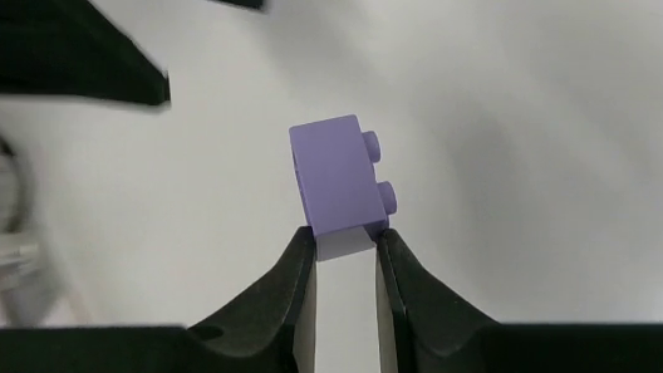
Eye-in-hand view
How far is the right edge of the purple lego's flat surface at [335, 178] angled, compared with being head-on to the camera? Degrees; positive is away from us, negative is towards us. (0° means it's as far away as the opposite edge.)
2
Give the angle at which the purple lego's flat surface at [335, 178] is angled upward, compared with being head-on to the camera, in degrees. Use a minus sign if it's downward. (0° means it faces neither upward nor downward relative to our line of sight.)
23
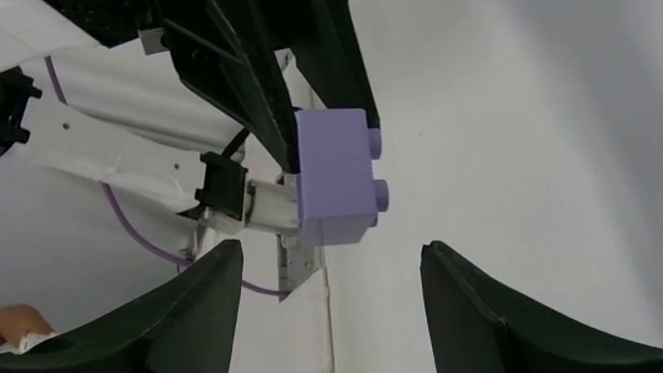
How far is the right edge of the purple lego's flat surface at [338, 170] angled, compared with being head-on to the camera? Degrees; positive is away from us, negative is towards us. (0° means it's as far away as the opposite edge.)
6
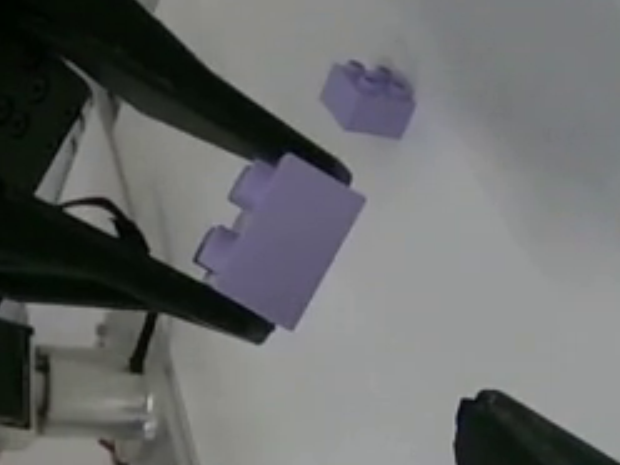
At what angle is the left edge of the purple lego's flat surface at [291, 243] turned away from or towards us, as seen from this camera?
Towards by 10°.
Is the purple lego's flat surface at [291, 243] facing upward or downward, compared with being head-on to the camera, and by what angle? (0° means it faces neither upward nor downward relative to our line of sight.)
Down by 2°.
